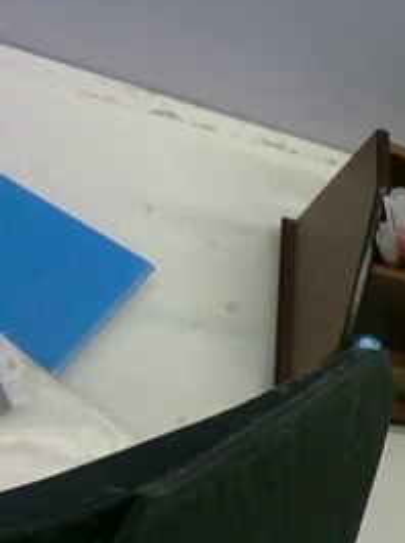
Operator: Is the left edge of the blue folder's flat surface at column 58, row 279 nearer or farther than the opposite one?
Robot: Nearer.
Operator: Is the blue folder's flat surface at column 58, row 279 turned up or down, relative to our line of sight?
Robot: Up.
